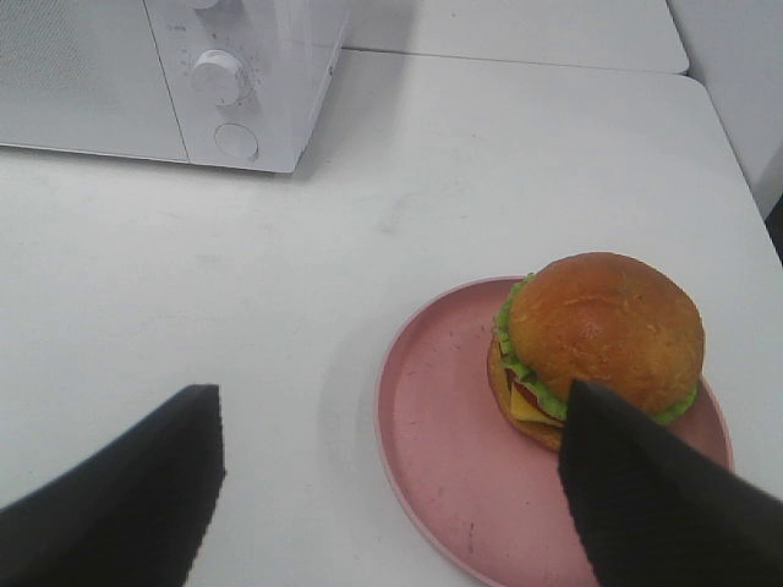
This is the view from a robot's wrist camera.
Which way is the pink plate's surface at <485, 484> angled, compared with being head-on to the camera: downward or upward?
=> up
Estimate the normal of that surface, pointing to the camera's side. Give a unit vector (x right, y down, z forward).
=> x=0.03, y=-0.62, z=-0.78
